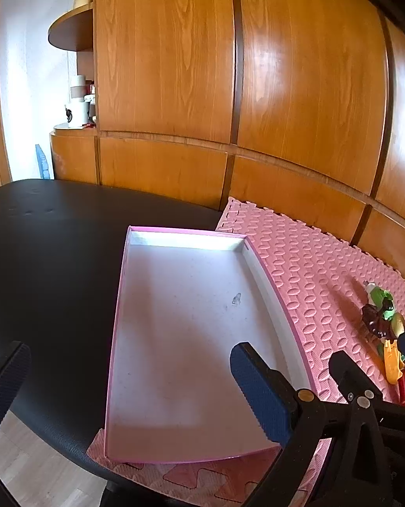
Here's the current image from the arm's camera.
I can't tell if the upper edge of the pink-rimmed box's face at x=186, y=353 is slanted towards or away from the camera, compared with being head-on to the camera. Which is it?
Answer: Away
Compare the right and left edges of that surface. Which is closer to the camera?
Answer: Left
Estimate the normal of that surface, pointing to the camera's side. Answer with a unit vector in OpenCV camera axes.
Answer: x=0.20, y=-0.80, z=-0.57
